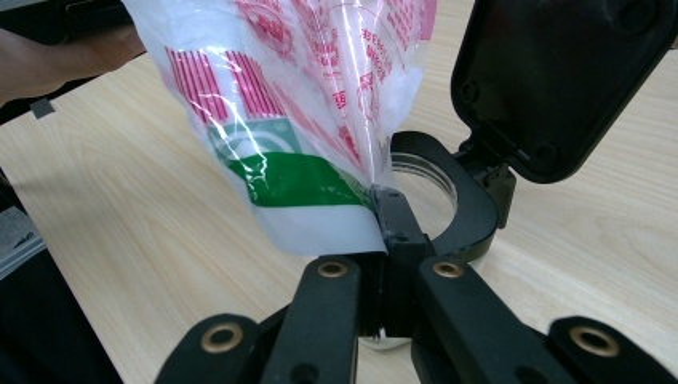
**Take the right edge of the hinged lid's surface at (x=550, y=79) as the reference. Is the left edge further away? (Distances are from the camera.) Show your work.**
Normal (right, down, forward): x=-0.94, y=0.18, z=-0.27
Result: yes

